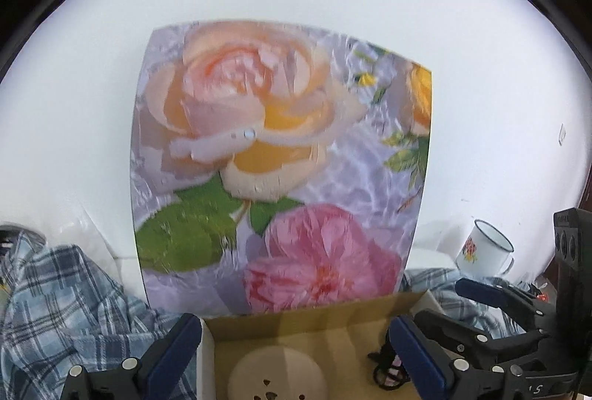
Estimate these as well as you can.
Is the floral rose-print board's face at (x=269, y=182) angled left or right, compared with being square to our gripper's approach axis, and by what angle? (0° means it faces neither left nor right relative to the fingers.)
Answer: 11° right
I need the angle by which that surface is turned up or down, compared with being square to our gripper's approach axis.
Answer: 7° down
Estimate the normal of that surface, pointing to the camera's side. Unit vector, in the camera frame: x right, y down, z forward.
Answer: (0.20, 0.17, -0.96)
